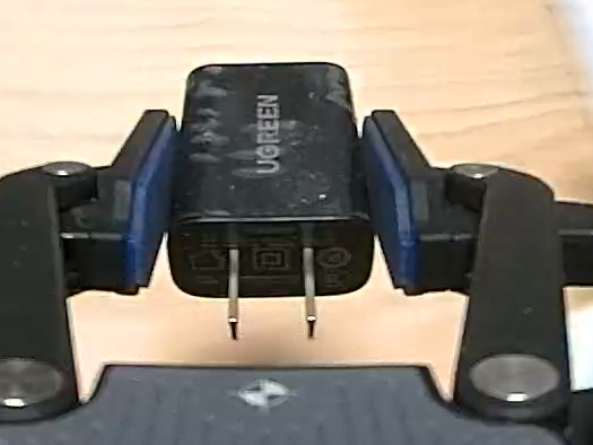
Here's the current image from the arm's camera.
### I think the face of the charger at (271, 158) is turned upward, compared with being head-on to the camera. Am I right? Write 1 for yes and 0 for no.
1

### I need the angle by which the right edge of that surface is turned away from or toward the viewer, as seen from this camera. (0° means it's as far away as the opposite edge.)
Toward by 3°.

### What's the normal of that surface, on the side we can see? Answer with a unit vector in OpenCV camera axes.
x=-0.02, y=-0.65, z=-0.76

